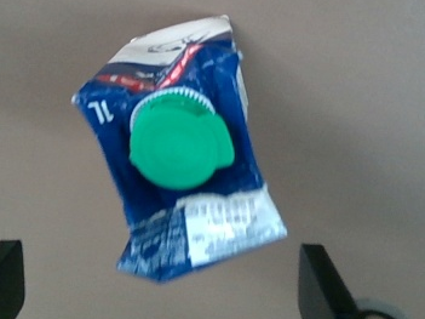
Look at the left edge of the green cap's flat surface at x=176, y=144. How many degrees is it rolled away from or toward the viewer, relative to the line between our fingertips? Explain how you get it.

Normal (right, down, forward): (-0.02, 0.36, -0.93)
Line between the fingertips: (1.00, -0.02, 0.04)
Result: Away by 4 degrees

